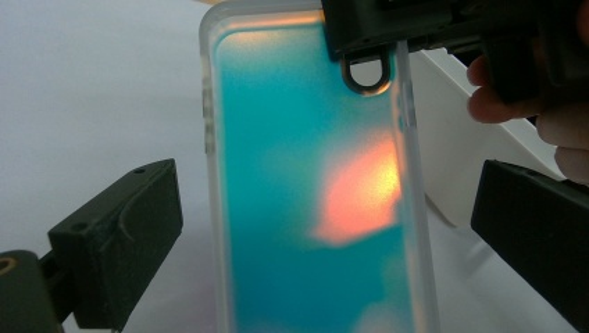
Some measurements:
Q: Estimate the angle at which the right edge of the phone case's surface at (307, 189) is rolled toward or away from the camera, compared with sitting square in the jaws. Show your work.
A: Normal (right, down, forward): (0.06, -0.02, -1.00)
Line between the fingertips: (1.00, 0.00, 0.00)
Result: 3° away
